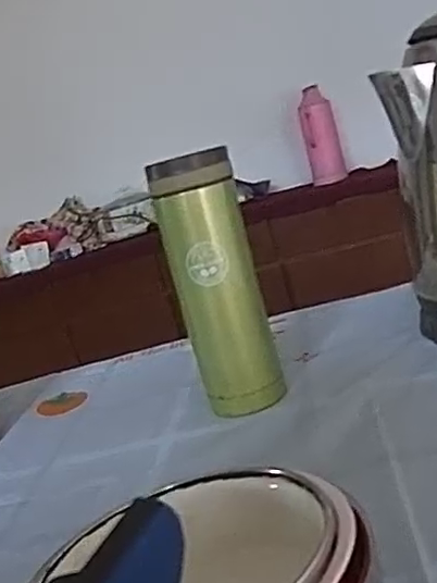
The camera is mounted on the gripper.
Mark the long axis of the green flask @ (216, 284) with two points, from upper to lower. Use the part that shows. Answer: (184, 154) and (253, 412)
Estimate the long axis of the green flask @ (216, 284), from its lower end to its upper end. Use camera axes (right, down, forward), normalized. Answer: x=-0.26, y=-0.95, z=-0.17
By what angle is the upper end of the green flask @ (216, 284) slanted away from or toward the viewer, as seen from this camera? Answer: toward the viewer by 9°
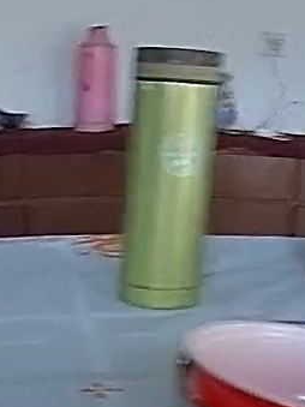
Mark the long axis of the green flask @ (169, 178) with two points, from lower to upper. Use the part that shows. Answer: (156, 309) and (184, 48)
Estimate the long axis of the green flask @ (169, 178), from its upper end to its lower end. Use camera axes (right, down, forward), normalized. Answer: x=-0.09, y=0.98, z=0.15
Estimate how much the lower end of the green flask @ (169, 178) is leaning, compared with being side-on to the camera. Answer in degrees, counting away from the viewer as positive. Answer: 7
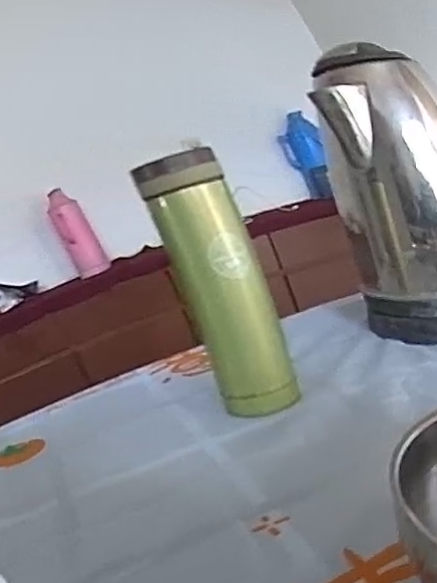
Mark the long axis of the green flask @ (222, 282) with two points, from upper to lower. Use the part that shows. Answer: (169, 155) and (263, 414)
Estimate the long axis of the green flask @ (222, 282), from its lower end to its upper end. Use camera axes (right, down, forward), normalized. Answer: x=-0.29, y=-0.95, z=-0.14
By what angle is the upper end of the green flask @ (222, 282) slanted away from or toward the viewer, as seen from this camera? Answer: toward the viewer by 8°
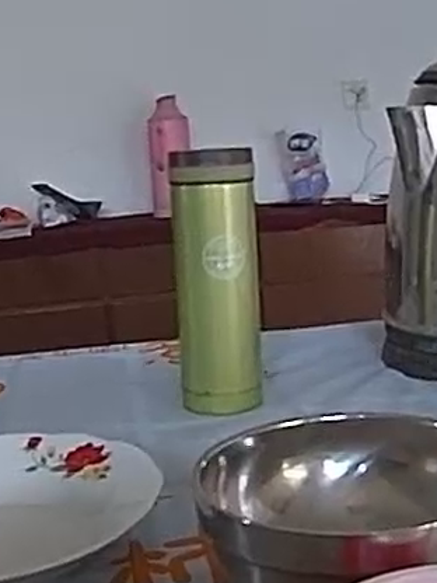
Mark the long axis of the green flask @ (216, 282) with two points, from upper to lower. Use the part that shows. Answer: (206, 148) and (225, 416)
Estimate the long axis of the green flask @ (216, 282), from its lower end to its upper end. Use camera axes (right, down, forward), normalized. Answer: x=-0.07, y=-0.99, z=-0.16
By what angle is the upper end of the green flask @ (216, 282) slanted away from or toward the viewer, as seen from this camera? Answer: toward the viewer by 9°
